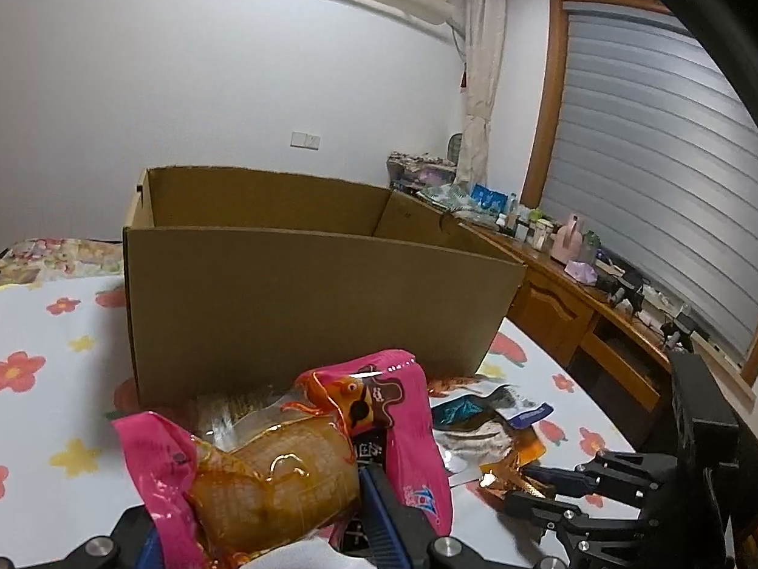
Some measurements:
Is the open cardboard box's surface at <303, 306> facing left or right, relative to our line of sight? Right
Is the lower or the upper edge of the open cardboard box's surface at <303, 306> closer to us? Upper
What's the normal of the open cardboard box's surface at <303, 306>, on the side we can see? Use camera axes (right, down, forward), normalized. x=0.47, y=0.49, z=-0.74
